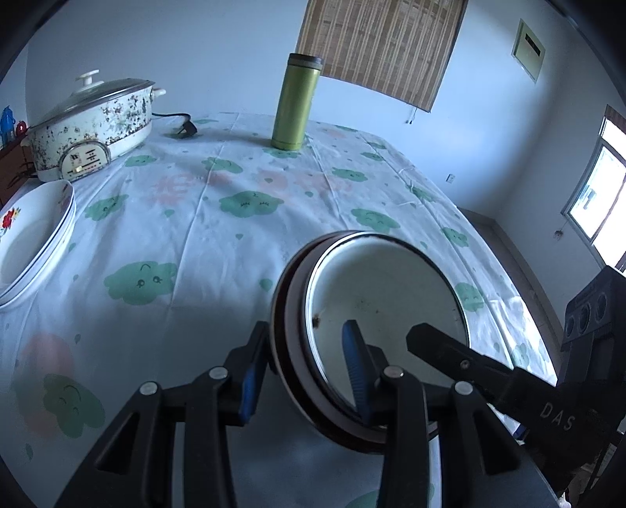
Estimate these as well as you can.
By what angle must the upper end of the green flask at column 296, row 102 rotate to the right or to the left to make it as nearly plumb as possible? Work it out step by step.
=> Ends: upper column 307, row 54; lower column 285, row 150
Axis, lower to upper (right, down, forward): [0.24, -0.70, -0.67]
Up: [0.24, -0.69, -0.68]
Result: 0°.
